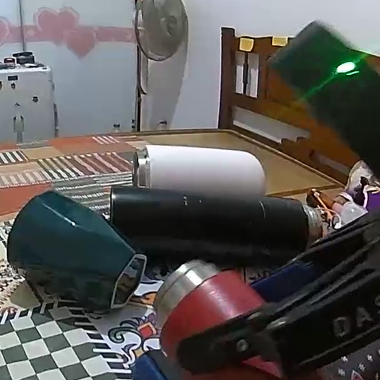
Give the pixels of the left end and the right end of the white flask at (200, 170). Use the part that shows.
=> (131, 166) and (267, 177)
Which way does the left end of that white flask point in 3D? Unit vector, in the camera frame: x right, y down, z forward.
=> x=-0.97, y=-0.05, z=-0.25
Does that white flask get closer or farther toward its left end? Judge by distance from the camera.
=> Closer
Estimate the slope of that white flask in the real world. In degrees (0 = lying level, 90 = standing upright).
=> 2°
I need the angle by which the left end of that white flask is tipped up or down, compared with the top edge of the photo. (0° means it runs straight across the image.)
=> Up by 4°
